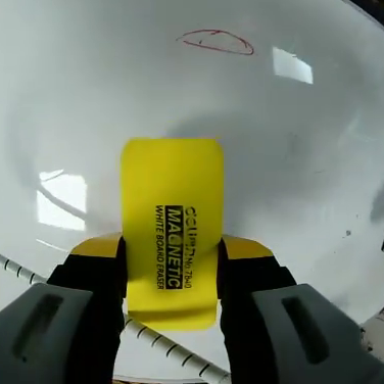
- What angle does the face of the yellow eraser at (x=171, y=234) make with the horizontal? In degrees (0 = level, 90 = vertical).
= 7°.
